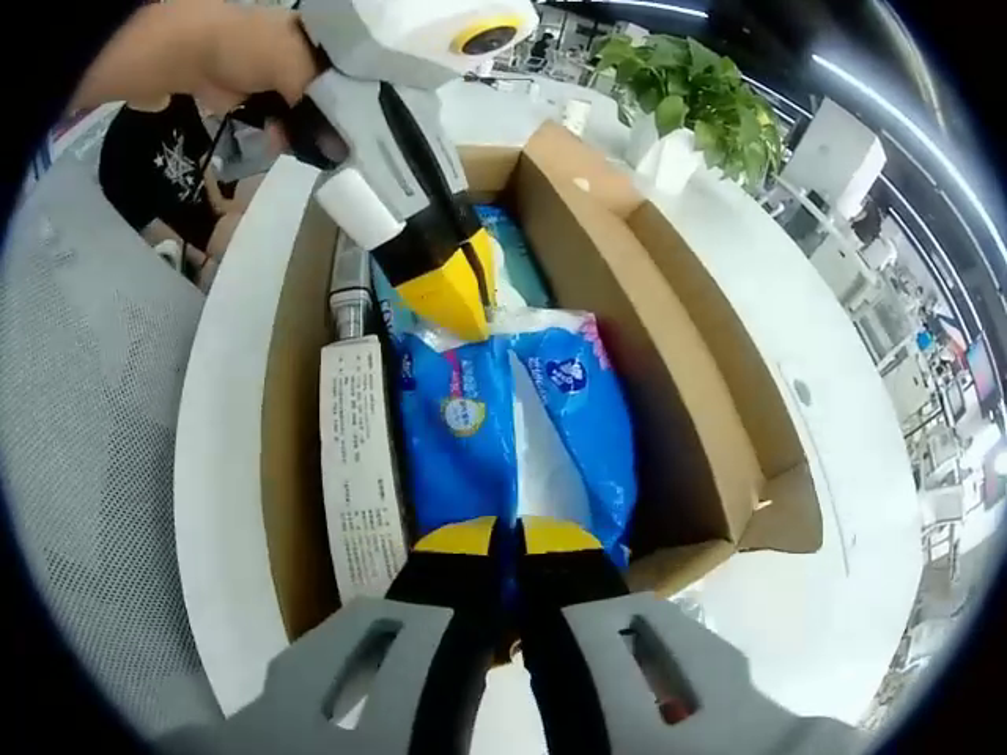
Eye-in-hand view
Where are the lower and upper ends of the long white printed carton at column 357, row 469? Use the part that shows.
column 379, row 600 and column 352, row 335

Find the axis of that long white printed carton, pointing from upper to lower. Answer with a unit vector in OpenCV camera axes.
x=0.24, y=0.86, z=-0.45

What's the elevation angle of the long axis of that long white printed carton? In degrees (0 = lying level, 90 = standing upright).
0 degrees

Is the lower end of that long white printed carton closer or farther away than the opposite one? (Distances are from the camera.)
closer

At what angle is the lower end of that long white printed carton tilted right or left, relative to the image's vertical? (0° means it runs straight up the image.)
right by 6 degrees

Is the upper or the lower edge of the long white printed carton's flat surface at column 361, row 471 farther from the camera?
the upper edge

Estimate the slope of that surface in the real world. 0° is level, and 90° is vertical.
2 degrees

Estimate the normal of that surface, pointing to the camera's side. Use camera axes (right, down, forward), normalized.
x=0.20, y=-0.50, z=-0.84

